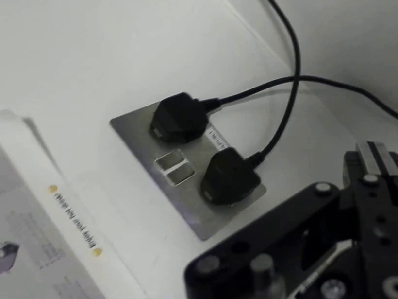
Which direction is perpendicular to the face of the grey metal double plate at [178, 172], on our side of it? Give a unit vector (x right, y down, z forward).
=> (0.22, -0.51, -0.83)
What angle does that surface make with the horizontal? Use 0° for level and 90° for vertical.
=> 88 degrees
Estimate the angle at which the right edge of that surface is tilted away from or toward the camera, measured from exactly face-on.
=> 11 degrees away from the camera
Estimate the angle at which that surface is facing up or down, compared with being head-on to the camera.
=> 27 degrees up
